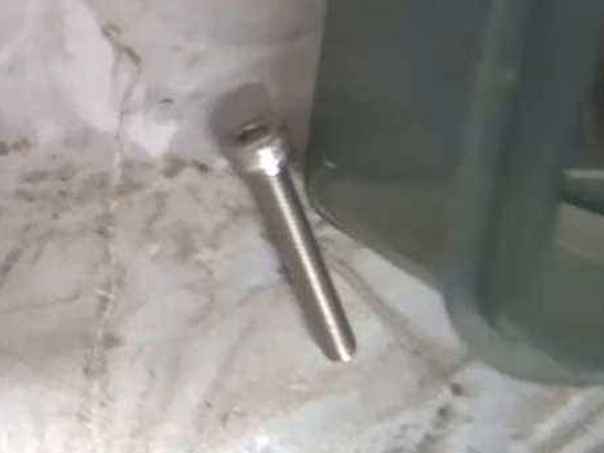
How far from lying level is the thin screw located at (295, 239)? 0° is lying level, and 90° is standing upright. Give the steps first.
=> Ends: lower (343, 362); upper (248, 122)
Axis, upper to lower (right, down, forward): [0.32, 0.86, 0.40]
Up: [0.41, 0.26, -0.88]
Result: 0°.
